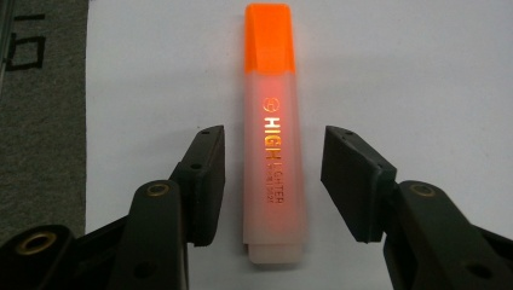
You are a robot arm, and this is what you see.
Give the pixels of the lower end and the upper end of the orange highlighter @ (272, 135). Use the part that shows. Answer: (278, 262) and (266, 3)
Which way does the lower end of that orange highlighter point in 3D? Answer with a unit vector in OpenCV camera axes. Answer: x=0.03, y=0.97, z=-0.25
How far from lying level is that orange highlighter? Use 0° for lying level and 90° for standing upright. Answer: 0°
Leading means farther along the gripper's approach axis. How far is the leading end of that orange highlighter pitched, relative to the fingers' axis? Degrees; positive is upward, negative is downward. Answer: 58
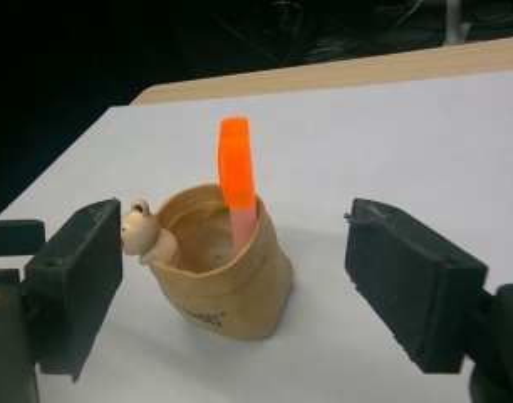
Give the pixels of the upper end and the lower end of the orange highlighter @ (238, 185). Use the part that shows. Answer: (230, 117) and (246, 252)
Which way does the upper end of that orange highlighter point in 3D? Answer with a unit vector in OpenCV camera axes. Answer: x=-0.07, y=-0.81, z=-0.58
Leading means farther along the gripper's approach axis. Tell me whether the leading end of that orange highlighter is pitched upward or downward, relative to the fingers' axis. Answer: down
